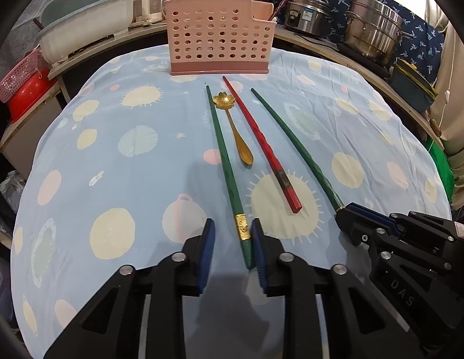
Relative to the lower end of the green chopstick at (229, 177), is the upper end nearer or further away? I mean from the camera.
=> further away
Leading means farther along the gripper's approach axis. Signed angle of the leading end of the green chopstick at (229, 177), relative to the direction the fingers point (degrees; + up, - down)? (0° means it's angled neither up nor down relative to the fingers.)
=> 40
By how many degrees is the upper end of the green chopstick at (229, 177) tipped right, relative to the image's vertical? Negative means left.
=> -14
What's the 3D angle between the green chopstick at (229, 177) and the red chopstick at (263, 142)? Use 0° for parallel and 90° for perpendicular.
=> 4°
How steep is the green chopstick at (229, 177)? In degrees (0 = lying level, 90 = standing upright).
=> 1°
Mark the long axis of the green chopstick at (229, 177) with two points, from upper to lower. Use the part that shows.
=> (207, 85) and (252, 268)
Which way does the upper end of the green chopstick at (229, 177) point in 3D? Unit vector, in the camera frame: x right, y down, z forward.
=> (-0.21, -0.81, 0.54)
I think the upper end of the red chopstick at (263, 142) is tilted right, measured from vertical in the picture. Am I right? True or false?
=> false
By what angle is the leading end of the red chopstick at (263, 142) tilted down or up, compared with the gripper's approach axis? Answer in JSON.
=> {"direction": "up", "degrees": 40}
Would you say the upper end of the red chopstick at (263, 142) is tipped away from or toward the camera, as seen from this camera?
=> away
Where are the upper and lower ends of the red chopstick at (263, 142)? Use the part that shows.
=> (223, 76) and (298, 212)
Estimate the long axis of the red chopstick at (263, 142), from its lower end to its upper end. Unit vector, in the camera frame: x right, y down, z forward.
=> (-0.27, -0.80, 0.53)
